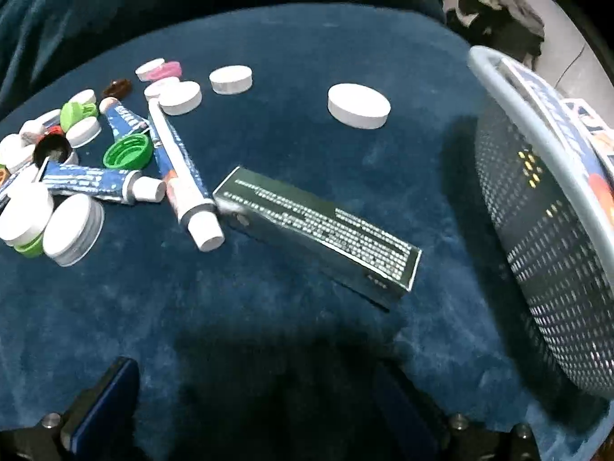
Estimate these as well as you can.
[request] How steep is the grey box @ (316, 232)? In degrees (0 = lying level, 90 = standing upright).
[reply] 1 deg
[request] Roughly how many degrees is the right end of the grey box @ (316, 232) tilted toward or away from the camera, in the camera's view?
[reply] 13 deg toward
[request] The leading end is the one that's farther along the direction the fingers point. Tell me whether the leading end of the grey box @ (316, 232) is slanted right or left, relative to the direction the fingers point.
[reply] Left
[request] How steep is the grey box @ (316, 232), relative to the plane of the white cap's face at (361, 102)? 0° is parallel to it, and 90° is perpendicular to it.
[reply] 1 deg
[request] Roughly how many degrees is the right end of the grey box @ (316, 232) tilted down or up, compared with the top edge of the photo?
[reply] 28 deg down
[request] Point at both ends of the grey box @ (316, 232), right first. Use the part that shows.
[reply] (412, 288) and (217, 185)
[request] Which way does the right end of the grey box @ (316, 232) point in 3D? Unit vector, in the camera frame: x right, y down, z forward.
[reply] [0.87, 0.45, -0.22]
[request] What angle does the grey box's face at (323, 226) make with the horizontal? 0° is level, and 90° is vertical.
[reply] 2 deg
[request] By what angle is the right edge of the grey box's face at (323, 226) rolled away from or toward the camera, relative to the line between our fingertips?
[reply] 7 deg toward
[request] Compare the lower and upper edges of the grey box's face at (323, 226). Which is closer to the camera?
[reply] Lower
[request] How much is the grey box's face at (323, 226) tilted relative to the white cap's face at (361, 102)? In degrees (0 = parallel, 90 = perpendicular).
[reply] 3 deg
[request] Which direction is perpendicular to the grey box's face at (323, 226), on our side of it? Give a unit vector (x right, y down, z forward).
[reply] [0.06, -0.56, -0.82]
